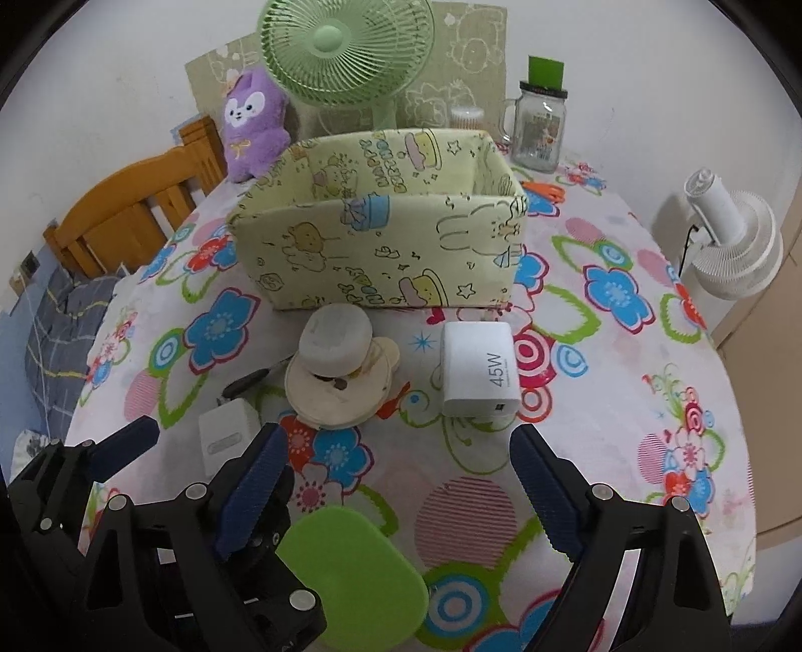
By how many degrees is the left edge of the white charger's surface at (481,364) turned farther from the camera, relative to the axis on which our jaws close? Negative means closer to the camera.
6
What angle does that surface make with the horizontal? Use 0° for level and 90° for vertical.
1°
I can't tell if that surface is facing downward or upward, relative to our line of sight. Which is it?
up
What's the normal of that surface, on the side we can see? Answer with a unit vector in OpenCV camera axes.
[-0.10, -0.62, -0.78]
